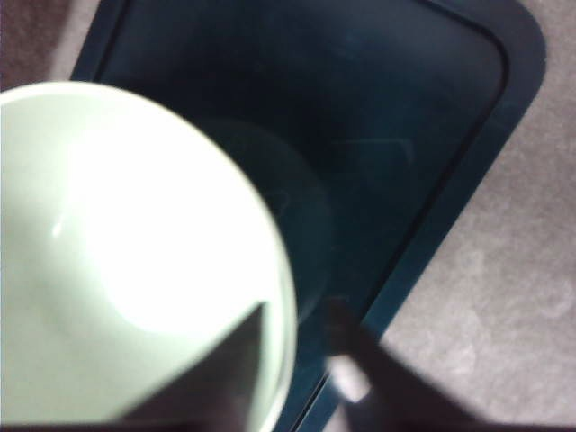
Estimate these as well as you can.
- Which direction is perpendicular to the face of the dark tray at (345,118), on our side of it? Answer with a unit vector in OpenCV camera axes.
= [-0.20, 0.14, -0.97]
